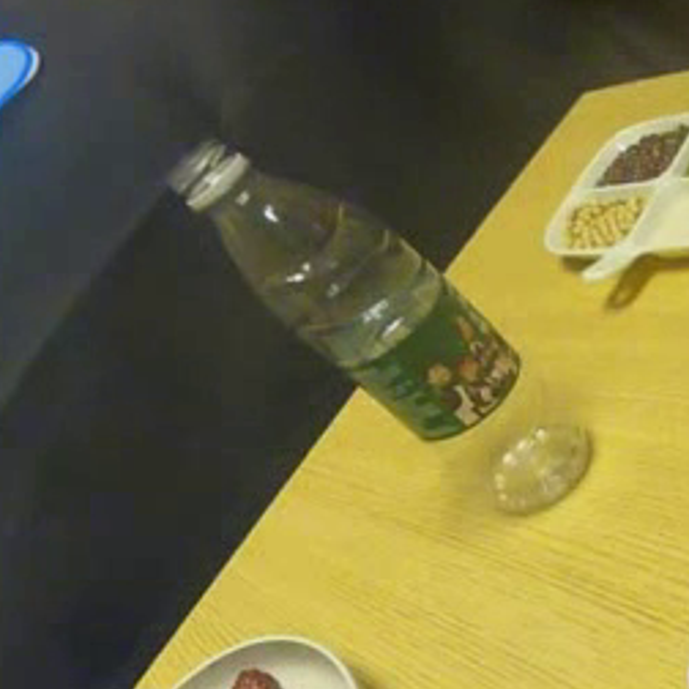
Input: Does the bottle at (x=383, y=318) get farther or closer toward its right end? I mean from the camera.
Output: Farther
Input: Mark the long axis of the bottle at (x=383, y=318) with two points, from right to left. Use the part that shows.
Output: (x=563, y=494) and (x=184, y=159)
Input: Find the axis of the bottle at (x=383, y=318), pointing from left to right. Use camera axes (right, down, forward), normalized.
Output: x=0.65, y=0.64, z=0.42
